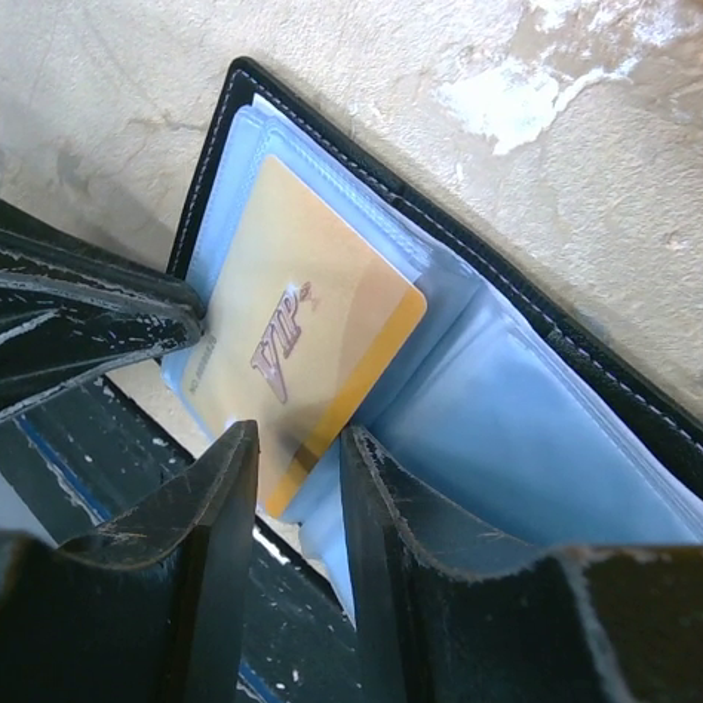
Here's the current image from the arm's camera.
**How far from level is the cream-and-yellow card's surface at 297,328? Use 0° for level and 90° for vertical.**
7°.

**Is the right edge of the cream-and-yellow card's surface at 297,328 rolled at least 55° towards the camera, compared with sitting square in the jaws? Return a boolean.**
False

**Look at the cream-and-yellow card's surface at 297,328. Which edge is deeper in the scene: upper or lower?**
Lower.

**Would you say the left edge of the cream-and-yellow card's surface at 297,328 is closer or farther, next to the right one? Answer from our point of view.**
Farther.

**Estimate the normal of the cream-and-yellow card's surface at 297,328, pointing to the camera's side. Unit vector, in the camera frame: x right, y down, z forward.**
x=-0.66, y=0.21, z=-0.73

